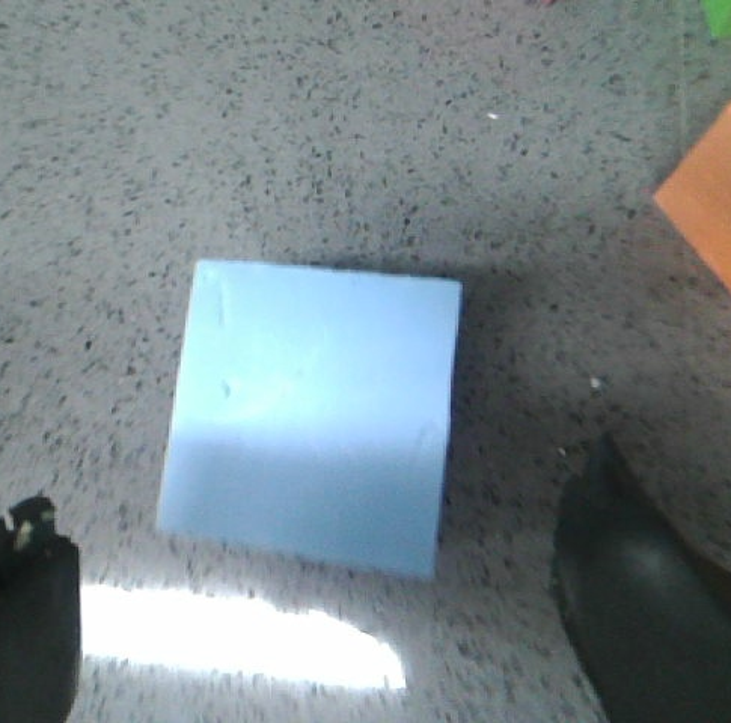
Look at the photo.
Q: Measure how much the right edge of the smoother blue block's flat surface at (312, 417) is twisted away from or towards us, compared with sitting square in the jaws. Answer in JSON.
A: {"direction": "towards", "degrees": 8}
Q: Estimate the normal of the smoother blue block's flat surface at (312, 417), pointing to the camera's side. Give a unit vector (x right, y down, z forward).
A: x=-0.06, y=-0.16, z=-0.98
